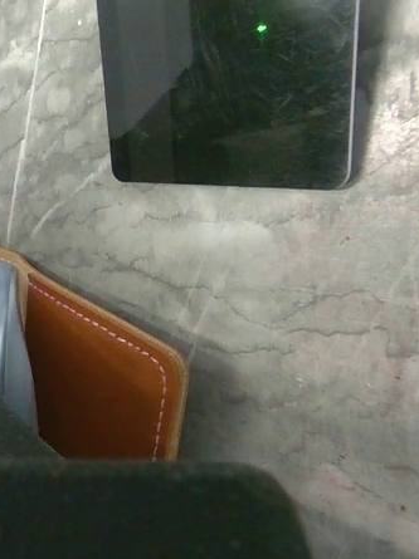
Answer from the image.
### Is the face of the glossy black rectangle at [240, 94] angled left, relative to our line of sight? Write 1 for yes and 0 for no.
1

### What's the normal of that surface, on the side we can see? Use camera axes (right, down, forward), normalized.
[-0.63, 0.23, -0.74]

